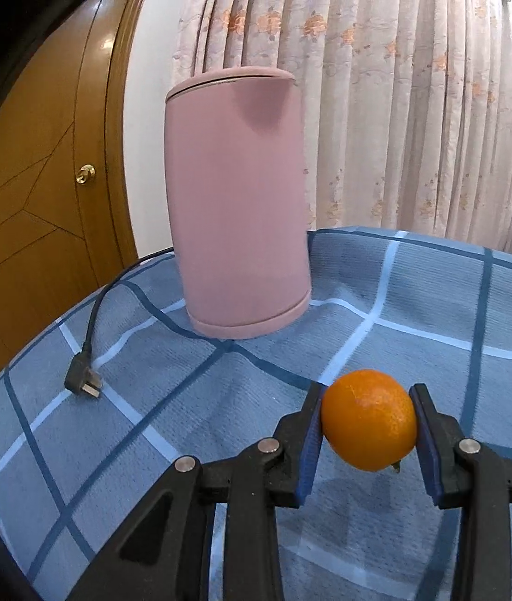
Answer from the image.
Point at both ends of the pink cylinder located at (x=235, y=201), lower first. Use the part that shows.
(x=255, y=336) and (x=235, y=67)
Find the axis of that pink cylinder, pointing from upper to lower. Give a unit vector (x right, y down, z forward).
[0.15, 0.86, 0.49]
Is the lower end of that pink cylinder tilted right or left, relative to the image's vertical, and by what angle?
4° right
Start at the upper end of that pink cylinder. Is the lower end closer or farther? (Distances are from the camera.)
Farther
